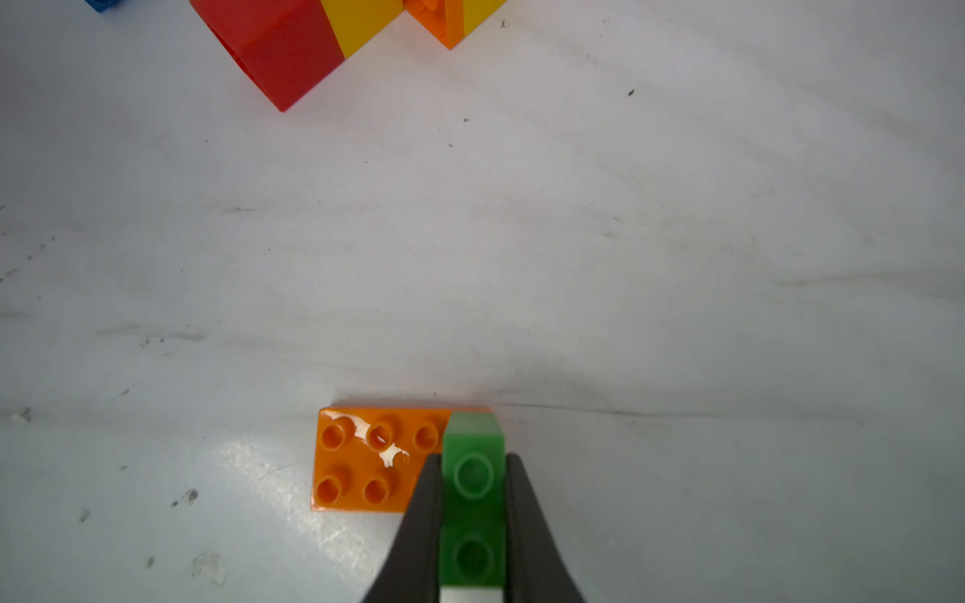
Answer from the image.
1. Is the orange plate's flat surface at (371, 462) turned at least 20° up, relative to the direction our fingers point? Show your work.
Normal (right, down, forward): [0.00, -0.15, -0.99]
Fingers: [-0.02, -0.48, 0.88]
Result: Yes
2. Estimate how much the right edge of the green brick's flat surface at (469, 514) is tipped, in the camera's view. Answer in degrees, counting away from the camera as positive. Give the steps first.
Normal (right, down, forward): [-0.03, -0.30, -0.95]
Result: -4
